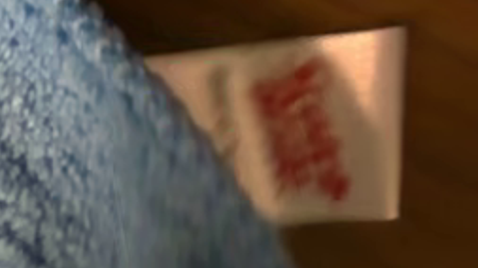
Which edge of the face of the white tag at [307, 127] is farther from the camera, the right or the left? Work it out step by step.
Normal (right, down, forward): [0.13, 0.19, -0.97]
Result: right
